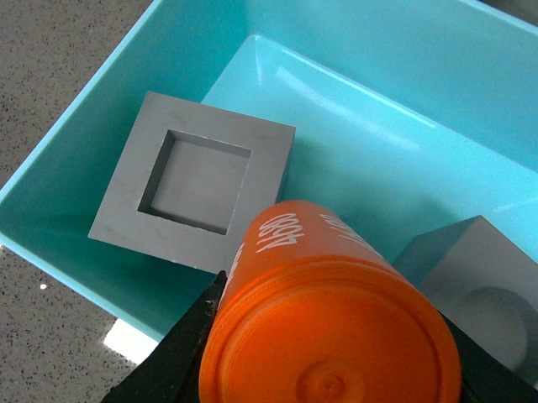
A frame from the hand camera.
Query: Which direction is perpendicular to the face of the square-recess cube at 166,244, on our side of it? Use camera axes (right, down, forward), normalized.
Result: (0.01, -0.25, -0.97)
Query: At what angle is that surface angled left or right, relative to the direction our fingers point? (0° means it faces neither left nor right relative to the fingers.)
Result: 0°
